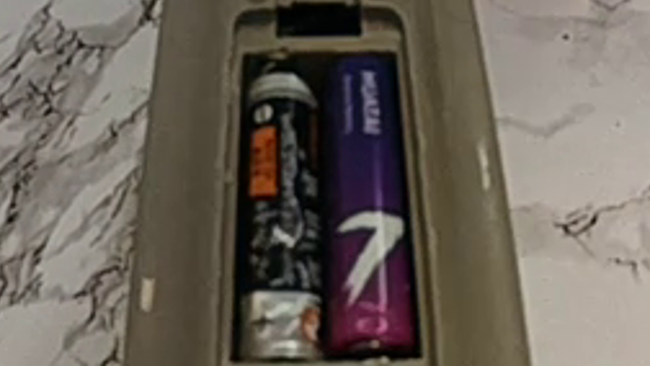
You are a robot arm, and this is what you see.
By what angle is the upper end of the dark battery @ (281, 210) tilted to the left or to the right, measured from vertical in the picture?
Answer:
1° right
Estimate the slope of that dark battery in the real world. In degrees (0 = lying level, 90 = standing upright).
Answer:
14°
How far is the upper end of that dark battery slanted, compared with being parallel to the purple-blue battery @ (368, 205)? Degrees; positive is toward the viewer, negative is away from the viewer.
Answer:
0
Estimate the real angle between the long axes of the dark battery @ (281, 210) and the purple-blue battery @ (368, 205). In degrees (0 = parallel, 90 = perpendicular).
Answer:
0°
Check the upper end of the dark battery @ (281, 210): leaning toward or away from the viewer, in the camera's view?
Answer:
away
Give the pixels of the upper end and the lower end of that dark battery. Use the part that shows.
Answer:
(284, 60) and (278, 360)
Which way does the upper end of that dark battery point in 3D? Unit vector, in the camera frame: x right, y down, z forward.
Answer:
[-0.01, -0.85, 0.53]
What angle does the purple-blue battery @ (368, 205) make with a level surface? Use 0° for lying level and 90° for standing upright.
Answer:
14°
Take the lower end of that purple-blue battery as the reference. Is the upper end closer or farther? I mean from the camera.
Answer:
farther
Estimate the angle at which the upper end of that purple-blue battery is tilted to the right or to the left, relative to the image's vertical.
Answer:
2° left
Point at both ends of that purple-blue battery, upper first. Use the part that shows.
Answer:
(362, 55) and (374, 355)
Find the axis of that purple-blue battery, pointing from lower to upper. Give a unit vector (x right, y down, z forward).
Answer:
[-0.01, -0.85, 0.53]
